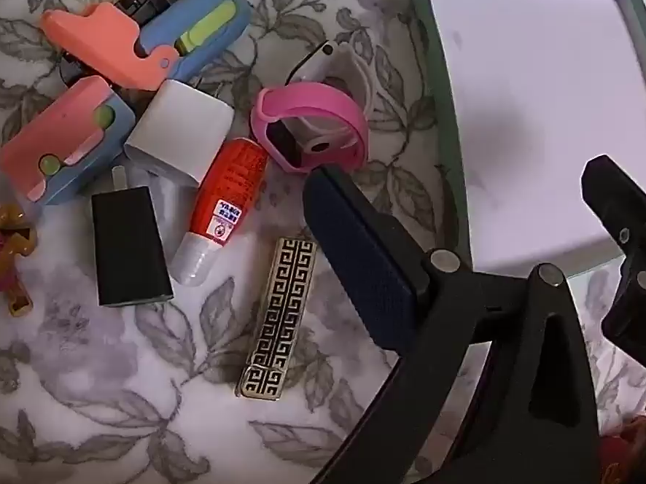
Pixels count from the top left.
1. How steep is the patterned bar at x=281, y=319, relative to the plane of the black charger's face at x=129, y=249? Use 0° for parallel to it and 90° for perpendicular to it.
5°
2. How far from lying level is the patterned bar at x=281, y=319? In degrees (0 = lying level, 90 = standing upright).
1°
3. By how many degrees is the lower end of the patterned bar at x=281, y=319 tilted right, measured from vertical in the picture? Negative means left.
-15
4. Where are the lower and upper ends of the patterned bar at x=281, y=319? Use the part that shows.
x=257, y=399 and x=300, y=236
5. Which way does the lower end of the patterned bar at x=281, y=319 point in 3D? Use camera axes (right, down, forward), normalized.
[-0.13, 0.98, -0.16]
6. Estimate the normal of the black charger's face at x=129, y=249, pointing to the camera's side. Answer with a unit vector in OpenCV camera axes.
[0.28, -0.20, -0.94]
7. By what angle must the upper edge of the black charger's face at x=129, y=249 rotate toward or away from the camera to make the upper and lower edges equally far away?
Turn it toward the camera by 11°
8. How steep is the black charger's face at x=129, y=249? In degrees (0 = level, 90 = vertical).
5°
